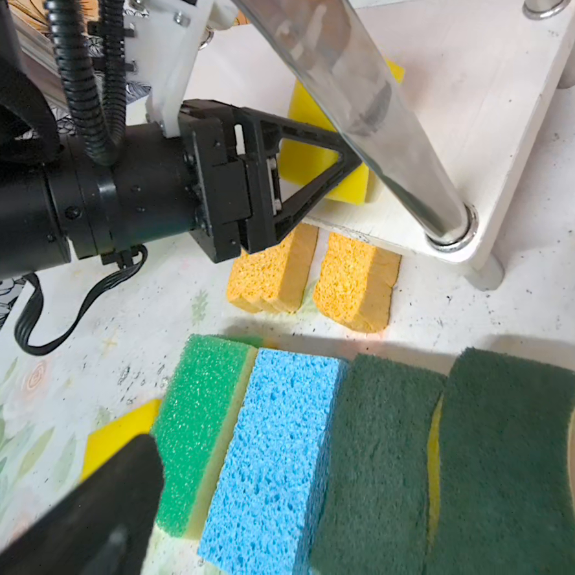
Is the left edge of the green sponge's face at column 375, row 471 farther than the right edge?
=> Yes.
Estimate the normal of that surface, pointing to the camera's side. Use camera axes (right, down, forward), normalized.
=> (-0.62, -0.38, -0.69)
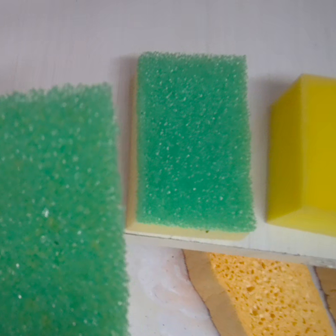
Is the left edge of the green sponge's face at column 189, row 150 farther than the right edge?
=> No.
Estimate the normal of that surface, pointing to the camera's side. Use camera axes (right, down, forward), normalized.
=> (0.36, -0.45, -0.82)
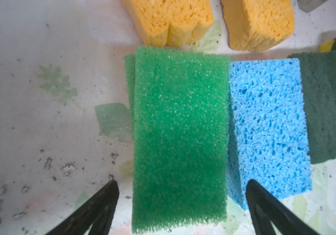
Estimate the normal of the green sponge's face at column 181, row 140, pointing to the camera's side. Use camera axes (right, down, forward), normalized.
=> (0.07, 0.01, -1.00)
